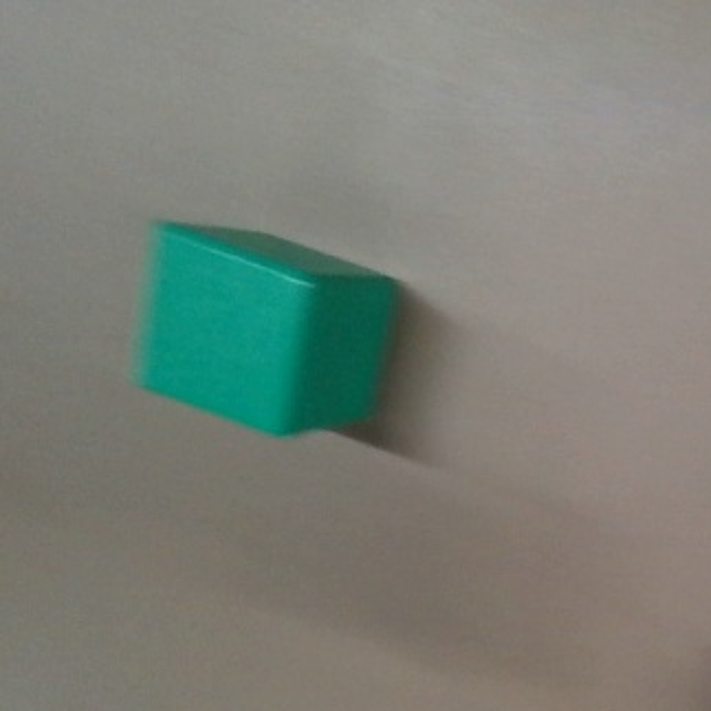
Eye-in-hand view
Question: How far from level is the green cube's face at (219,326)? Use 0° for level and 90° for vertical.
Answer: 1°

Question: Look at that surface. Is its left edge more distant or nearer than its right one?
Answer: More distant

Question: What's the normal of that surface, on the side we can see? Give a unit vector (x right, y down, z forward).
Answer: (-0.46, 0.07, -0.88)

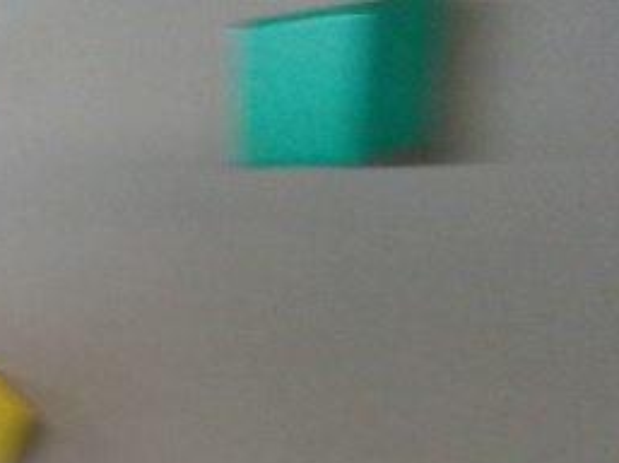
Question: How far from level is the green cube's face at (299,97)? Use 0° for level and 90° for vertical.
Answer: 0°

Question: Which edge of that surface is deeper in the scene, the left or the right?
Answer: Left

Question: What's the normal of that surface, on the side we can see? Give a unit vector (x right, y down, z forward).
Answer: (-0.51, 0.15, -0.85)

